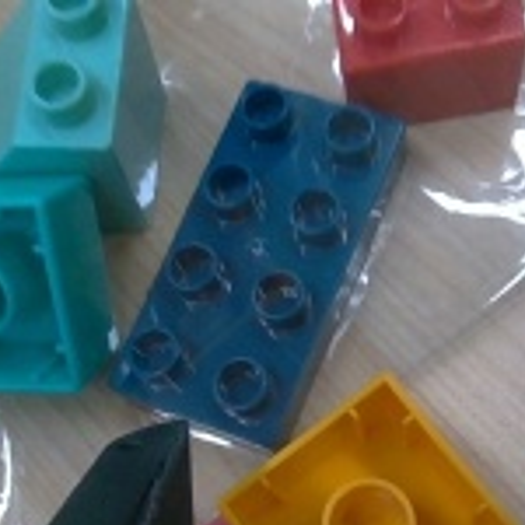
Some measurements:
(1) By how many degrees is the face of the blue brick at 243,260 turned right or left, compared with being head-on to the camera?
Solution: 11° left.
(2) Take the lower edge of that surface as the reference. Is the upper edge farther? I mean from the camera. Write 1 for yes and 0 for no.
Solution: 1
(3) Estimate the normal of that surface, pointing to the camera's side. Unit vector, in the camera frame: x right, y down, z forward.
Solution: (-0.16, -0.40, -0.90)
